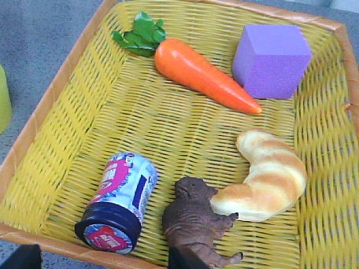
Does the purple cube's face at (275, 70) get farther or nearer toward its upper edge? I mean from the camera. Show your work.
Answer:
Normal (right, down, forward): (0.10, 0.70, -0.70)
Result: Nearer.
